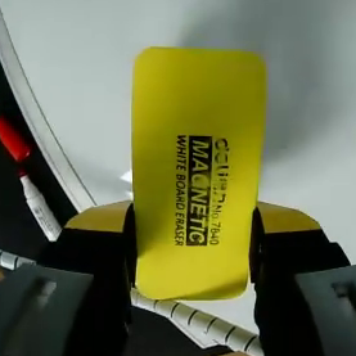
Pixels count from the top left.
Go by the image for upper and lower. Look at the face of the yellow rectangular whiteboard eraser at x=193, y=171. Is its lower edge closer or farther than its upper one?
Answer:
Farther
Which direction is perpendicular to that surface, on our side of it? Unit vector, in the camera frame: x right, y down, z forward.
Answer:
(-0.04, 0.28, -0.96)
